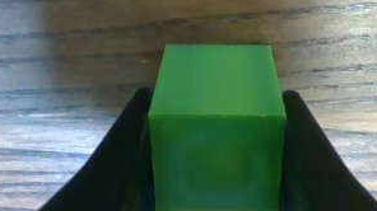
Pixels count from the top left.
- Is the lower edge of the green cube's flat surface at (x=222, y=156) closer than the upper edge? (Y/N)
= N
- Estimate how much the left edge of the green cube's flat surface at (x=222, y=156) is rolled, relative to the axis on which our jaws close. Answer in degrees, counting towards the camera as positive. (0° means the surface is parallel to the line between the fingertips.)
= 1
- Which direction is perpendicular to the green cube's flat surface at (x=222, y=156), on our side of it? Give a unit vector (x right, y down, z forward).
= [-0.05, 0.54, -0.84]
